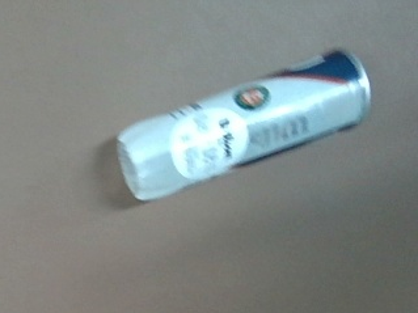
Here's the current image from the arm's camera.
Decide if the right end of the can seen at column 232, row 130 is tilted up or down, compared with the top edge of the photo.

Up.

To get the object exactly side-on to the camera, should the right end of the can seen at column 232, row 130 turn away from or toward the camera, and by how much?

Turn it 23 deg toward the camera.

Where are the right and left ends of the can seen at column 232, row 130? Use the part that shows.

column 368, row 79 and column 122, row 171

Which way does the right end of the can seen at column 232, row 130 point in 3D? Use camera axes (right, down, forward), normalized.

x=0.90, y=-0.30, z=0.33

